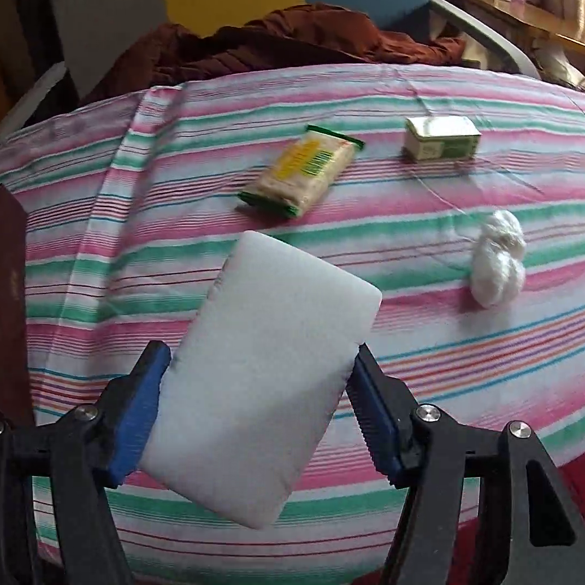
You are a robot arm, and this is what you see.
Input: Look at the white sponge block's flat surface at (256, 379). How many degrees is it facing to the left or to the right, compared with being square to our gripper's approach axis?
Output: 0 degrees
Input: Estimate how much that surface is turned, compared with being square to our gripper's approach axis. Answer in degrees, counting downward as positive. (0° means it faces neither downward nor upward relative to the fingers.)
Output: -35
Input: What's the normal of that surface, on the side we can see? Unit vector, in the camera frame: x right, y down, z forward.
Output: [0.11, -0.25, -0.96]
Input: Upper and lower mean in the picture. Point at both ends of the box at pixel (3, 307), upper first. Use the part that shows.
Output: (11, 186) and (16, 426)
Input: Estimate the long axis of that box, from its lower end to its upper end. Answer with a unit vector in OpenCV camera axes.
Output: [-0.50, -0.76, 0.41]
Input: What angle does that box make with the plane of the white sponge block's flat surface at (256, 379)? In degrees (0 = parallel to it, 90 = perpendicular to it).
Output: 15 degrees
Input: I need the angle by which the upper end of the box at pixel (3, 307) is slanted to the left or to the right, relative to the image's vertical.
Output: 1 degree to the left
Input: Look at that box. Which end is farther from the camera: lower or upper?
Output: the upper end
